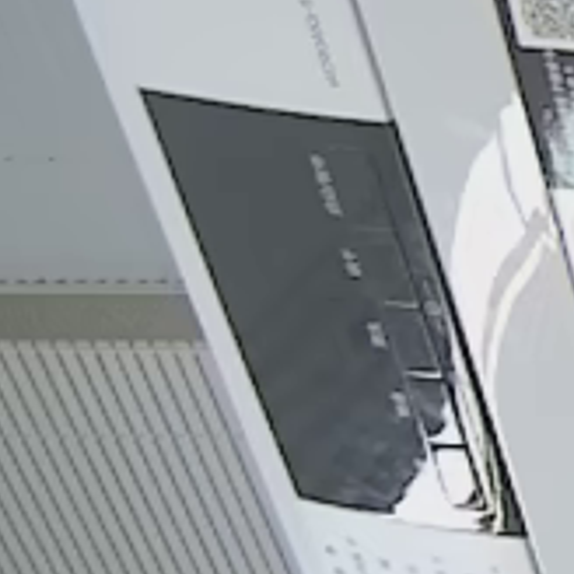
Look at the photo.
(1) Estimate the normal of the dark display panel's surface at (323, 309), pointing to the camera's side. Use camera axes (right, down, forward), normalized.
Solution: (-0.52, 0.57, -0.63)
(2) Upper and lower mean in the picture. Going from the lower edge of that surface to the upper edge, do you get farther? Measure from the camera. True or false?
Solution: False.
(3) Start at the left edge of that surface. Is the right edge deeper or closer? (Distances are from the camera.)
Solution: Closer.
